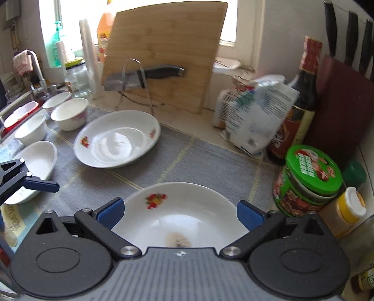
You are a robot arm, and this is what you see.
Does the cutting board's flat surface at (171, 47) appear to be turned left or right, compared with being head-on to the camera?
left

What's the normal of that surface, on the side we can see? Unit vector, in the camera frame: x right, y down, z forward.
x=-0.51, y=0.23, z=-0.83

